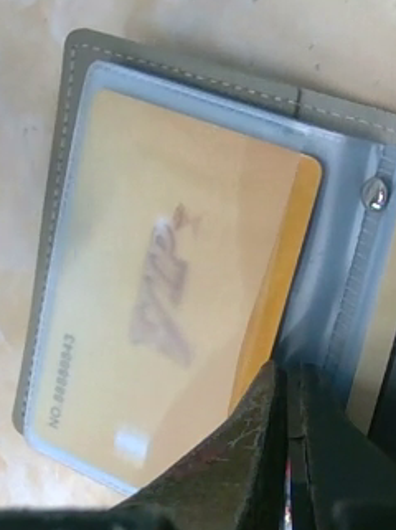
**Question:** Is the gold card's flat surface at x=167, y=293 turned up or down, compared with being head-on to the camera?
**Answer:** Down.

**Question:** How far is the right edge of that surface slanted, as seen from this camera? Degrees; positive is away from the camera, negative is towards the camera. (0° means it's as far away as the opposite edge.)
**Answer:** -40

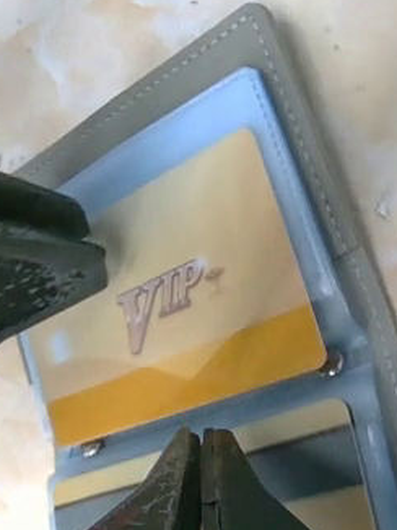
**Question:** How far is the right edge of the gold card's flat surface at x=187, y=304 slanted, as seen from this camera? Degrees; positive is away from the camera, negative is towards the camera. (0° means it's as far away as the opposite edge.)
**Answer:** -34

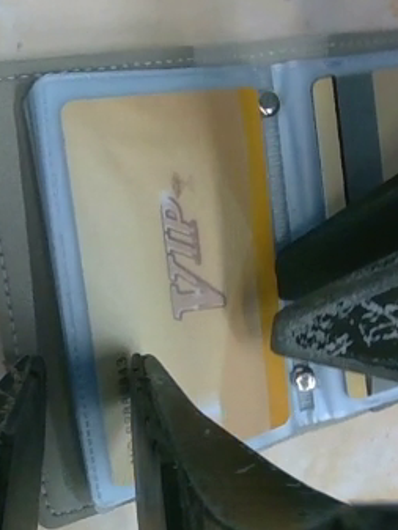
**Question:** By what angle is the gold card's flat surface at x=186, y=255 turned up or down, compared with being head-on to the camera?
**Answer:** 2° down.

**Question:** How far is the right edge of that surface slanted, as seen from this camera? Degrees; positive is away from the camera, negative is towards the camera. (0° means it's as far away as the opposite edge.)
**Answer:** 32

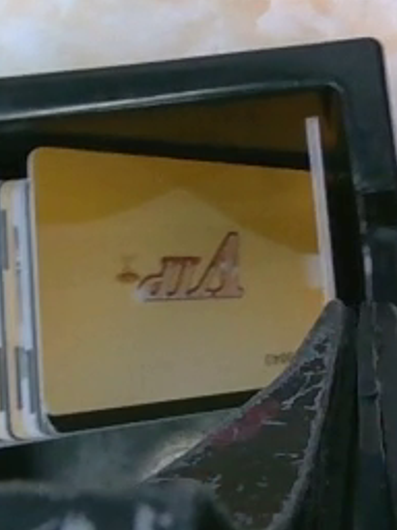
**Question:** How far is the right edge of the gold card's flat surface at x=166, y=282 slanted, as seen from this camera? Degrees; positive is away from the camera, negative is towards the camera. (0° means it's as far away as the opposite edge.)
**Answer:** 9

